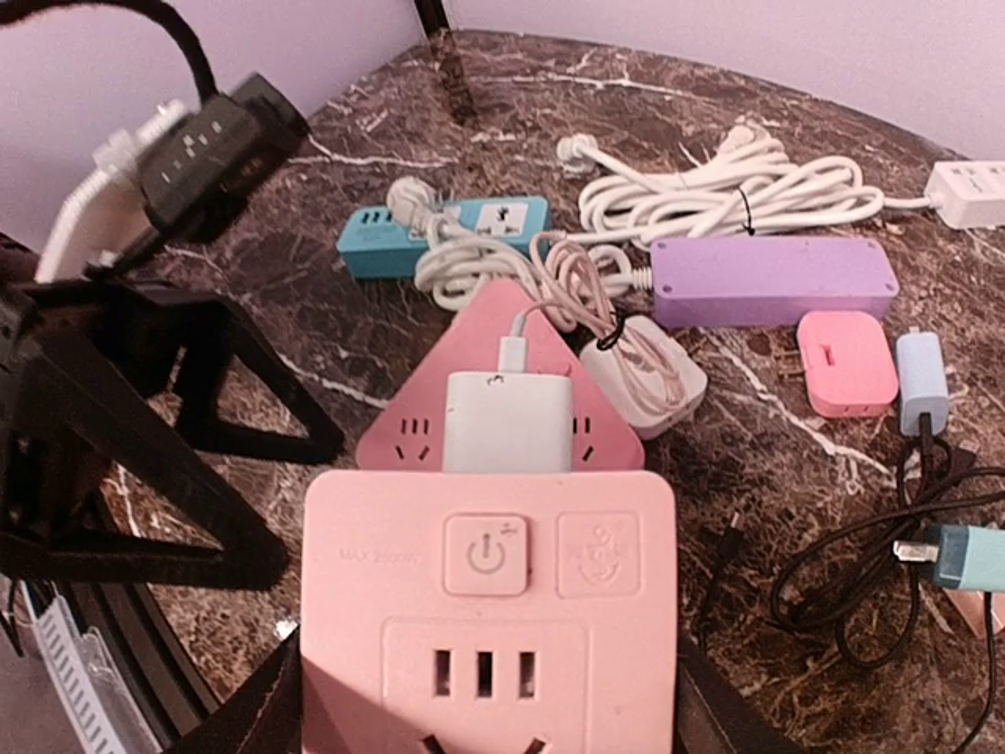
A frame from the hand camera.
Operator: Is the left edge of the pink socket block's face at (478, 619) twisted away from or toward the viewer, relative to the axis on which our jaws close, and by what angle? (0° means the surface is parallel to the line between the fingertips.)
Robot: 0°
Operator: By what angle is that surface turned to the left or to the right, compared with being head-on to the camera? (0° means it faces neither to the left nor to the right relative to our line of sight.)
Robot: 2° left
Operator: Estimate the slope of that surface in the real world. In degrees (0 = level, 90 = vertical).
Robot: 21°
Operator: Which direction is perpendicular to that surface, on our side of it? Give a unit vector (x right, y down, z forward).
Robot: (0.01, -0.28, -0.96)
